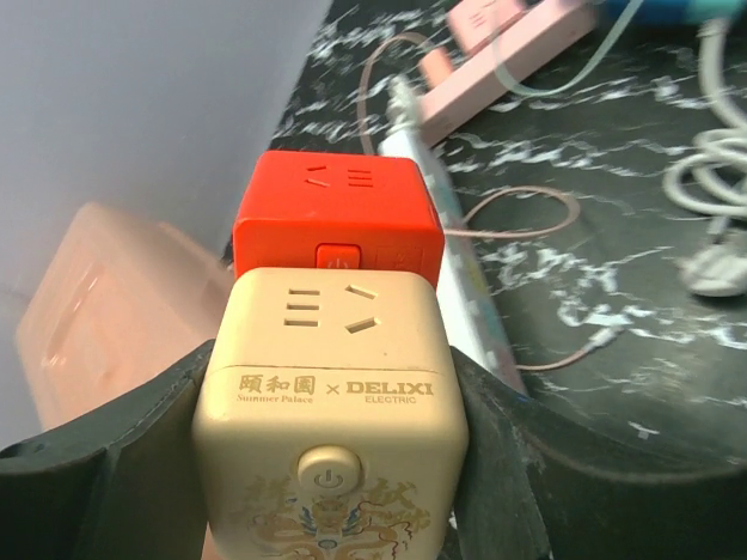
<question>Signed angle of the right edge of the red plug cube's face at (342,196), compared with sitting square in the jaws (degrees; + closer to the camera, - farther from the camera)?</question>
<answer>-3</answer>
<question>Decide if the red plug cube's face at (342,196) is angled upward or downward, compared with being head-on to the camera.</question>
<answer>up</answer>
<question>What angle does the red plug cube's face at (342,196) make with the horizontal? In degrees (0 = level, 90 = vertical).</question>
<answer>51°</answer>
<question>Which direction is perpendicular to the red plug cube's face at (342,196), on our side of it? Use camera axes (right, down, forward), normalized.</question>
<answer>x=0.09, y=-0.83, z=-0.55</answer>
